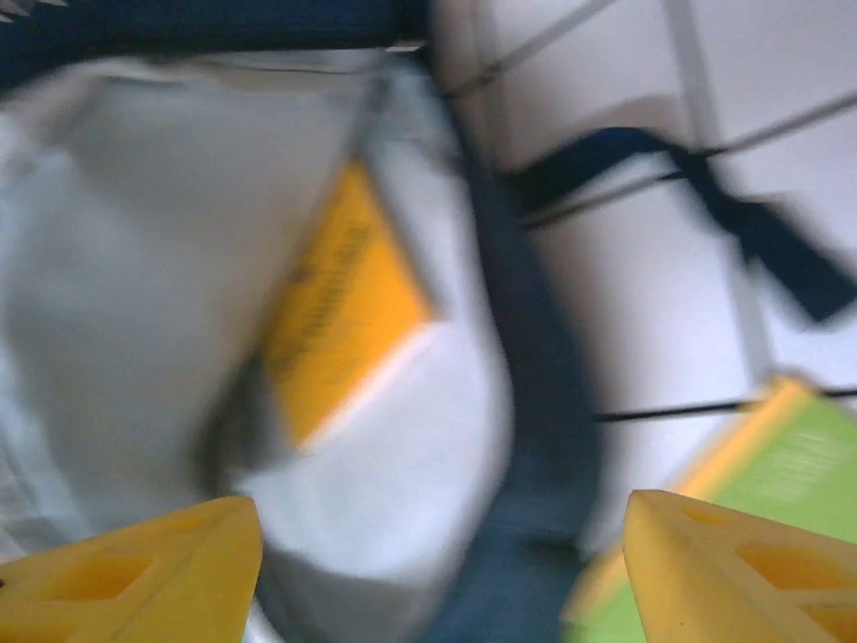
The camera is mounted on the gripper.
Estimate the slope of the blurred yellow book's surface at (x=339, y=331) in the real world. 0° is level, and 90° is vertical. 17 degrees
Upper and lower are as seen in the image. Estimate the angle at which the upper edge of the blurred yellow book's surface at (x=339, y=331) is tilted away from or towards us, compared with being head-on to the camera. 0 degrees
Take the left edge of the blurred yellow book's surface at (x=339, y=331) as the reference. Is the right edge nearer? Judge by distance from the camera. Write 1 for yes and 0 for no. 1
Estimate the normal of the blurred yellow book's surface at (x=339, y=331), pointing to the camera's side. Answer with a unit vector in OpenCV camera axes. x=-0.47, y=-0.01, z=-0.88
